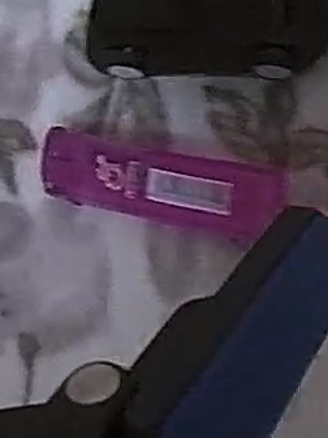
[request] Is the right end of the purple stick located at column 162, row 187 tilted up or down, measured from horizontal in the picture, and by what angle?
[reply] Down by 12 deg.
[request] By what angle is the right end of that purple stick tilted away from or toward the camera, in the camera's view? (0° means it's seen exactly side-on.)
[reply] Toward by 32 deg.
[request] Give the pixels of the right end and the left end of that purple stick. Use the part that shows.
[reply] column 287, row 212 and column 40, row 158
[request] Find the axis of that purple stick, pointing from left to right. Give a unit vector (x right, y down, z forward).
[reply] x=0.85, y=0.15, z=-0.51
